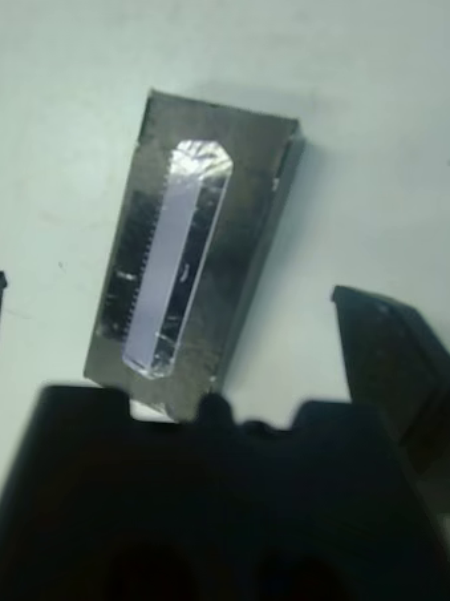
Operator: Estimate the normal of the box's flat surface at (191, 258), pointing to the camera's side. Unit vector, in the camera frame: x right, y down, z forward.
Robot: (-0.25, 0.11, -0.96)
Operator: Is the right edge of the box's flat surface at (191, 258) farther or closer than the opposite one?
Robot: closer
